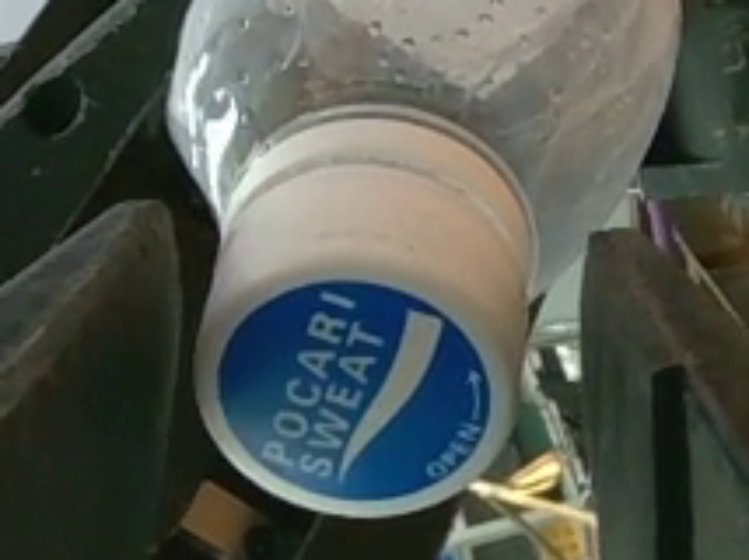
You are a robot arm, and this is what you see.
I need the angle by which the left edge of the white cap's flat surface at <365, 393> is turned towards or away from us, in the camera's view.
3° away from us
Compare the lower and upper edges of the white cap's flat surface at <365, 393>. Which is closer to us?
the upper edge
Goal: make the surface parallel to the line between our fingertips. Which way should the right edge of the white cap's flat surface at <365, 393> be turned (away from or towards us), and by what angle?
0°
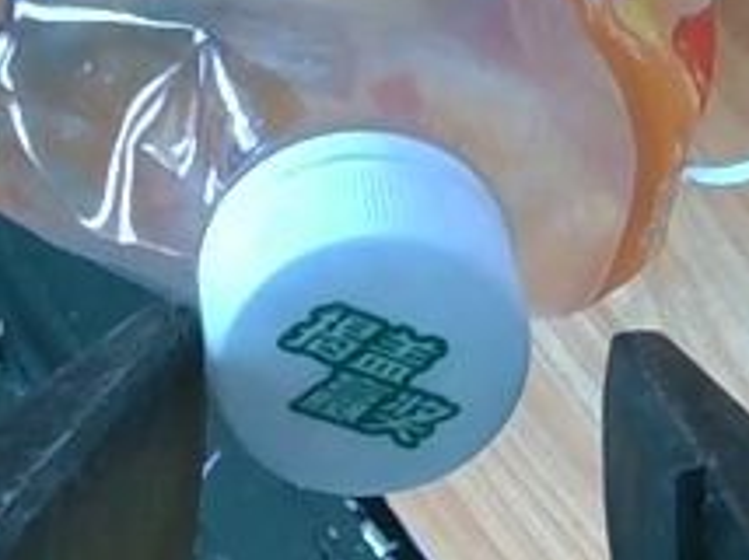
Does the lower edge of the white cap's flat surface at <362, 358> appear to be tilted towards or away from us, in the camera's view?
away from us
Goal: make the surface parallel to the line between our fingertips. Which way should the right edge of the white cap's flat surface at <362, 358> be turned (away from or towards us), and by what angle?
turn it 7° towards us
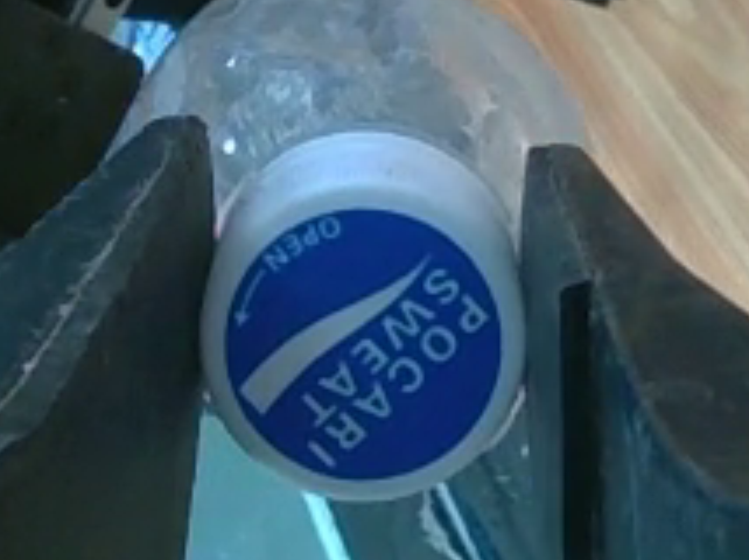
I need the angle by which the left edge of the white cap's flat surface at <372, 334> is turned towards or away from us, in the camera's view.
3° away from us
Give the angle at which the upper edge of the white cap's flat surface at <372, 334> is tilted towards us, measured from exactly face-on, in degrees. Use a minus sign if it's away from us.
24
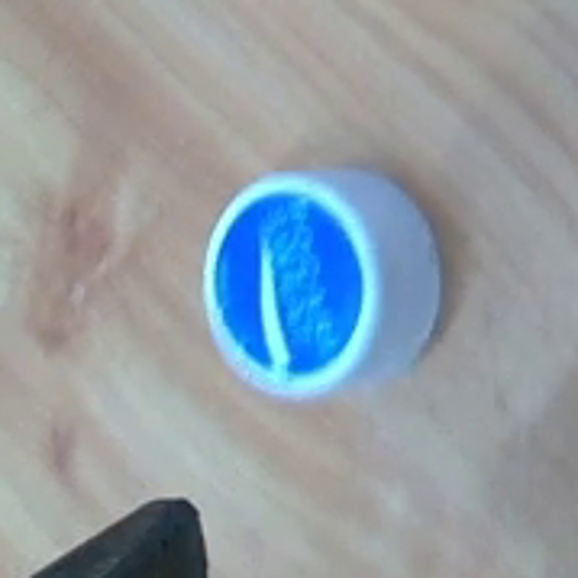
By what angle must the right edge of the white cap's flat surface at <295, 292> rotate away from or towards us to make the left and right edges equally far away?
turn it 35° away from us
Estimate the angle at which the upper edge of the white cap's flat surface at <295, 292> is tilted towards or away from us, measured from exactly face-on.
4° towards us
